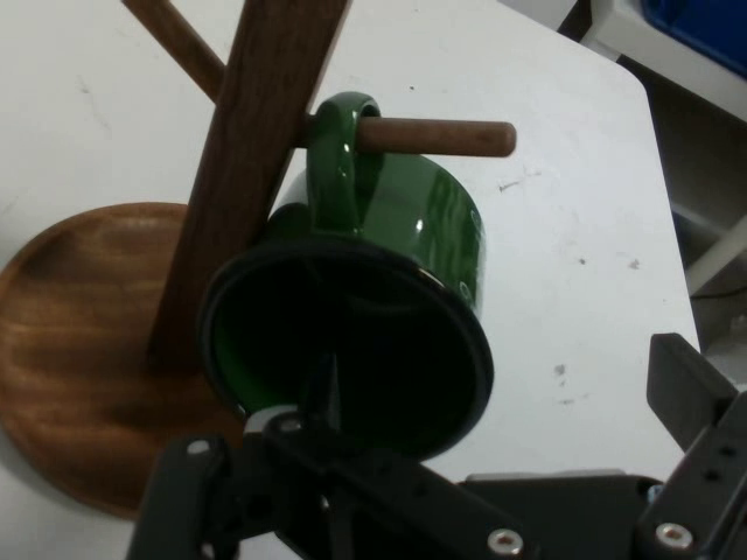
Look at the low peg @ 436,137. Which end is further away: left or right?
the left end
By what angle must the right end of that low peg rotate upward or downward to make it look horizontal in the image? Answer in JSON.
{"turn": "up", "degrees": 3}
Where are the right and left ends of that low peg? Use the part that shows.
516,141 and 357,133
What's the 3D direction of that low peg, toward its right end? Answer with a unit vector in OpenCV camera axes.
x=0.96, y=0.10, z=-0.26
